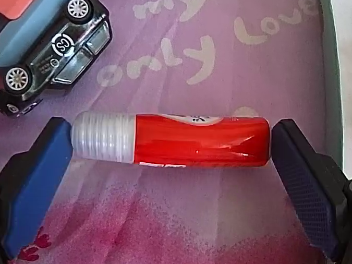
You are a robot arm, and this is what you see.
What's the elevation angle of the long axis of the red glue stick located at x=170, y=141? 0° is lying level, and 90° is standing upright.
8 degrees

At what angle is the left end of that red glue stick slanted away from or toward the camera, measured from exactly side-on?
5 degrees toward the camera

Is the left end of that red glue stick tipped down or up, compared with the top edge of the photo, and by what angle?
3 degrees up

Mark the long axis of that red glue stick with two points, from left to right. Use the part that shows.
x=70, y=132 and x=270, y=144

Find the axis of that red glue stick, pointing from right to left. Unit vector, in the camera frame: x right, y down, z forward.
(-0.99, -0.06, -0.10)

